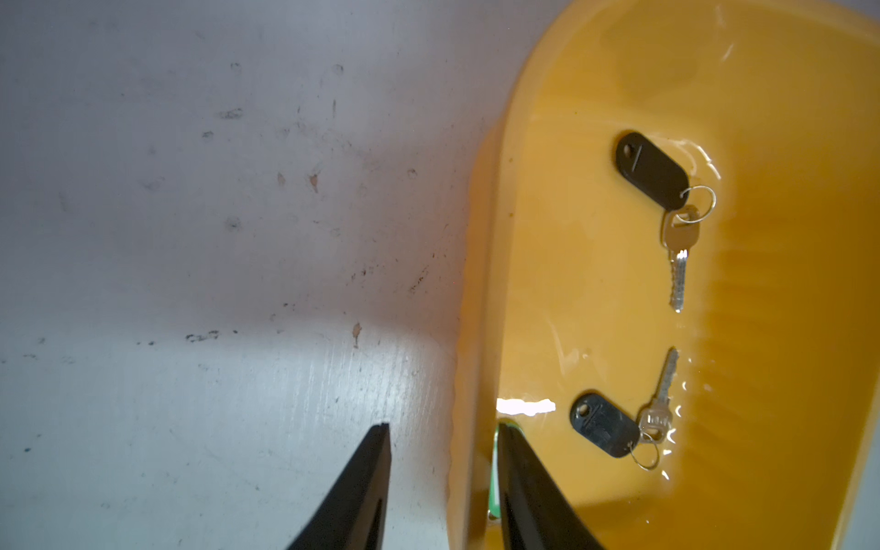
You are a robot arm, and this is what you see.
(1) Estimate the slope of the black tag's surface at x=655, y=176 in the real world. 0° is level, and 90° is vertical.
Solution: 5°
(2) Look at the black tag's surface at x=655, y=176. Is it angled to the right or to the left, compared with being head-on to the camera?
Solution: right
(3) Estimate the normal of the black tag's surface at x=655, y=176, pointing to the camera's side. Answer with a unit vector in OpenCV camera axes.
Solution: (0.19, 0.25, -0.95)
